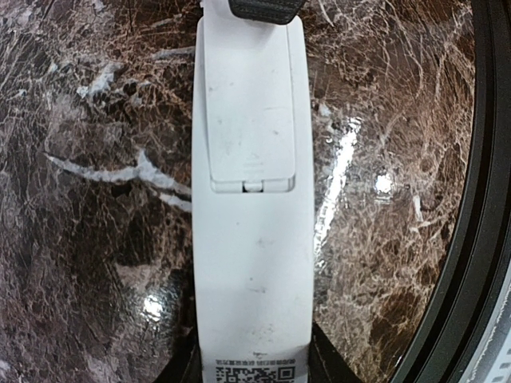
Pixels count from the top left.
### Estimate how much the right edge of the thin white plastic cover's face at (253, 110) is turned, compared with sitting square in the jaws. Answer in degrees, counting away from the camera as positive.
-1

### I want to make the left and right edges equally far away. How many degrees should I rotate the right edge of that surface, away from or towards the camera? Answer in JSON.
{"turn": "away", "degrees": 1}

